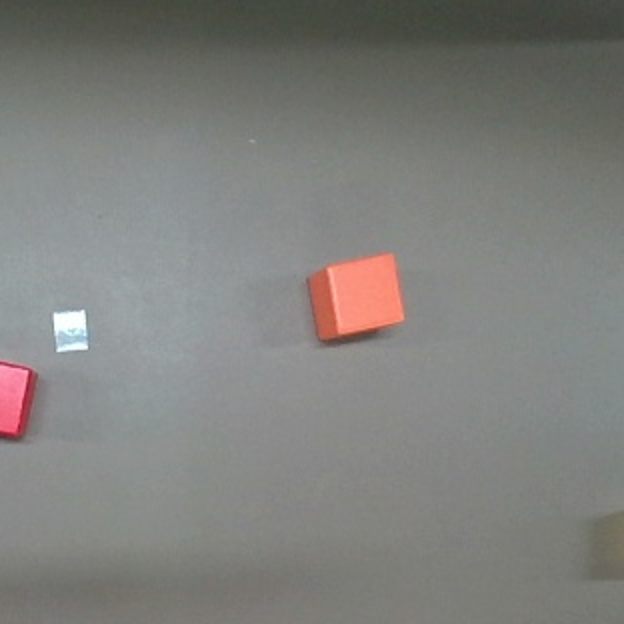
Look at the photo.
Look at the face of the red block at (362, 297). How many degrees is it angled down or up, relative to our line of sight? 8° up.
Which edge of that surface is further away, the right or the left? Right.
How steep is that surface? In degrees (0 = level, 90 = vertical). 2°.
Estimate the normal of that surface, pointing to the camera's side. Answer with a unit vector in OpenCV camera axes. (0.24, -0.12, -0.96)
